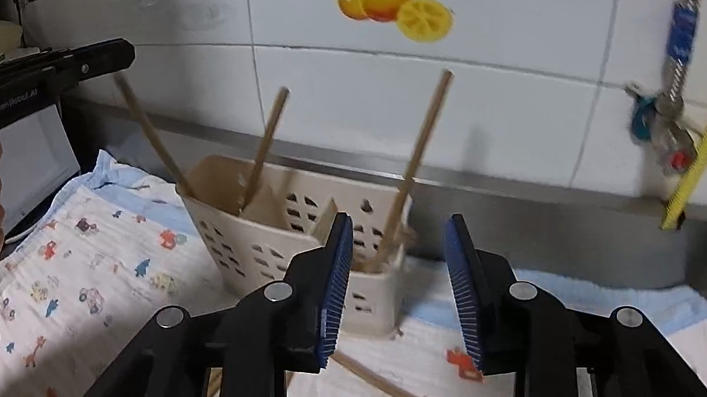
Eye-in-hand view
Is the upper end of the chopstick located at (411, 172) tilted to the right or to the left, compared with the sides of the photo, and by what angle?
20° to the right
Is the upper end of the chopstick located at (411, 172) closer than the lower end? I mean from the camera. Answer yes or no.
Yes
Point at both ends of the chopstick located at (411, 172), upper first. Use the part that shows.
(448, 69) and (373, 273)
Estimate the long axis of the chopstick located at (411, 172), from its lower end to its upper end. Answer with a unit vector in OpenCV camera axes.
[0.28, -0.88, -0.39]
